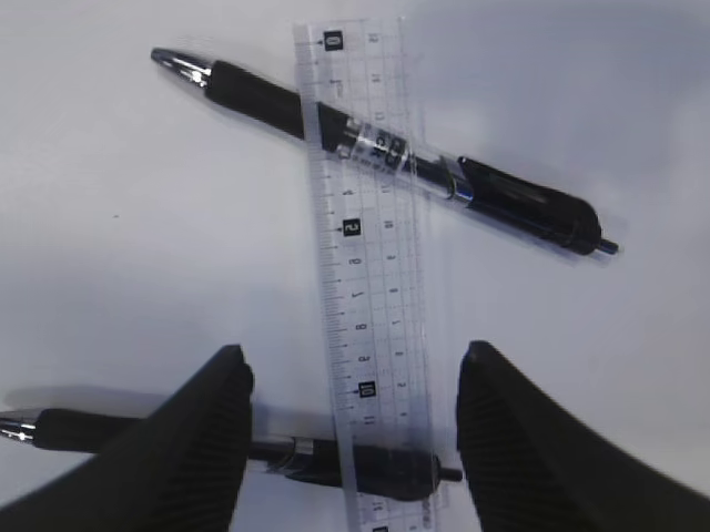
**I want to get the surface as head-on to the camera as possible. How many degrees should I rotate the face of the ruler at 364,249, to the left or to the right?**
Turn it 7° left

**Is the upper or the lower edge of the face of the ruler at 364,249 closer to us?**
Upper

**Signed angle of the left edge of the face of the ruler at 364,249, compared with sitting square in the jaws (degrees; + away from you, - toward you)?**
-5

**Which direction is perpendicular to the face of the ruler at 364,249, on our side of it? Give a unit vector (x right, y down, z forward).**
(0.11, 0.23, -0.97)

